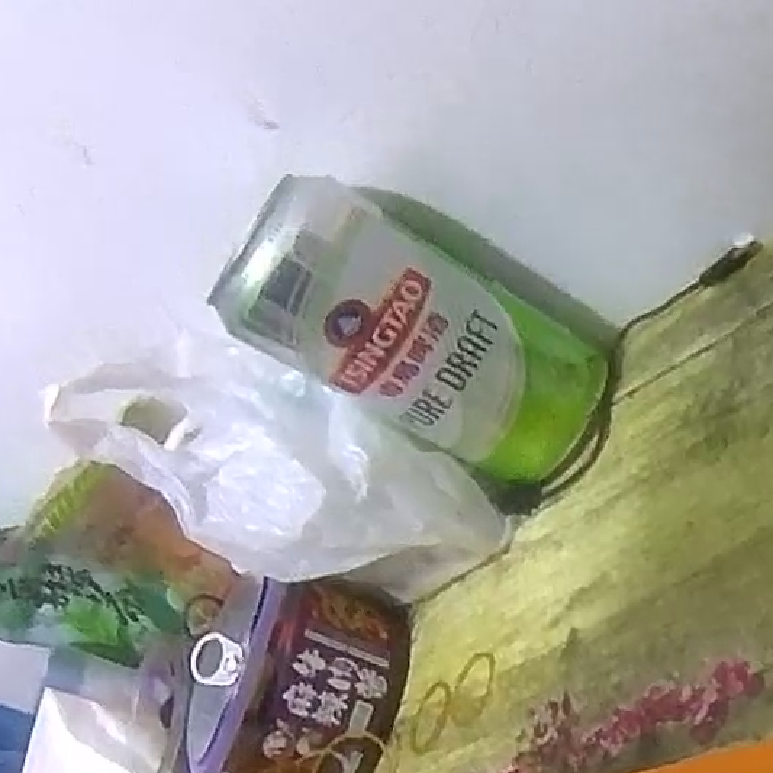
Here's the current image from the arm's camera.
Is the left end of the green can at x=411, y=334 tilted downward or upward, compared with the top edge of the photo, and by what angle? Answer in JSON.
{"direction": "up", "degrees": 35}
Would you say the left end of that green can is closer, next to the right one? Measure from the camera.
yep
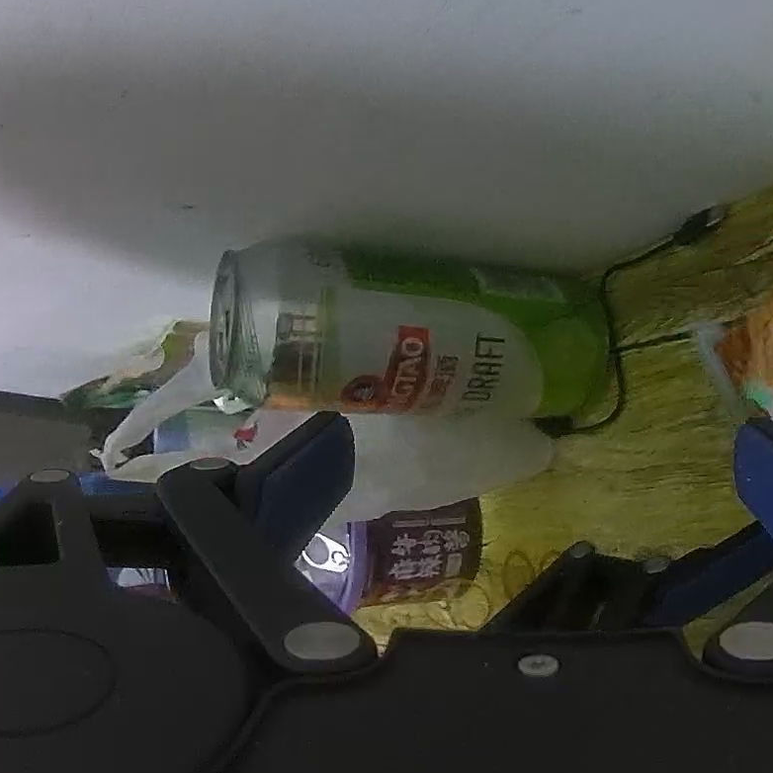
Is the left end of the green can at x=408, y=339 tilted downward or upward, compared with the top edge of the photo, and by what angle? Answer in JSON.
{"direction": "up", "degrees": 6}
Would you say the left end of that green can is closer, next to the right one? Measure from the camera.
yep
